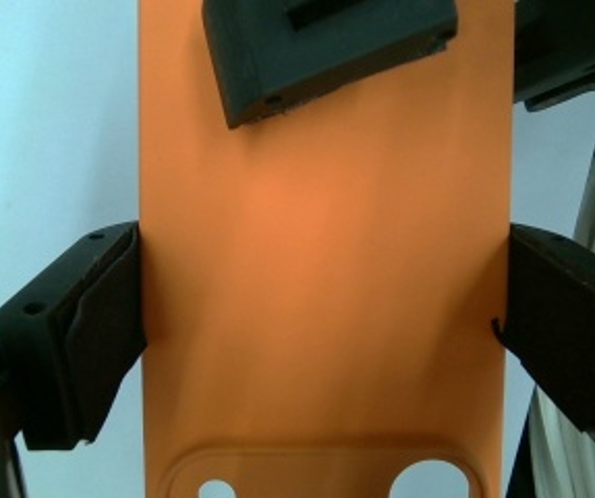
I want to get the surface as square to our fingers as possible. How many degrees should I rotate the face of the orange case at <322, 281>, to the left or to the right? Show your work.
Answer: Normal (right, down, forward): [0.05, 0.07, -1.00]
Fingers: [-0.01, -0.30, 0.95]
Result: Turn it left by 2 degrees.
